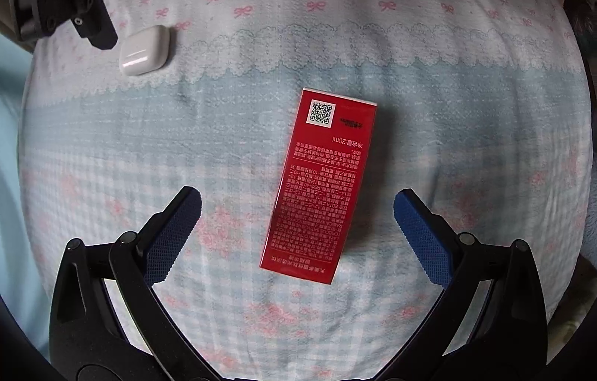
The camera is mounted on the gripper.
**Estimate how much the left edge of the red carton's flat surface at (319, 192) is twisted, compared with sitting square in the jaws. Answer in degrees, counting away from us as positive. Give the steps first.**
Normal (right, down, forward): x=-0.09, y=0.12, z=-0.99
Line between the fingertips: x=1.00, y=0.00, z=0.01
Result: 6

